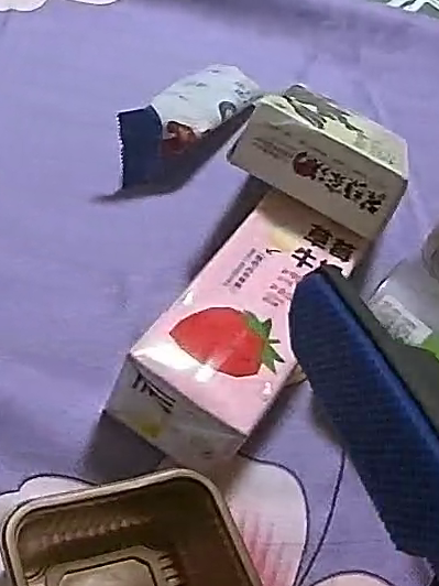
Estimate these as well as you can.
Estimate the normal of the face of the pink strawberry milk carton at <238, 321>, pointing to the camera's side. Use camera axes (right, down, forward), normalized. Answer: (0.30, -0.63, -0.71)
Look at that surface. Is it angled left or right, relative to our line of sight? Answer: Right.
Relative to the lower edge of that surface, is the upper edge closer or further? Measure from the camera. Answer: Further.
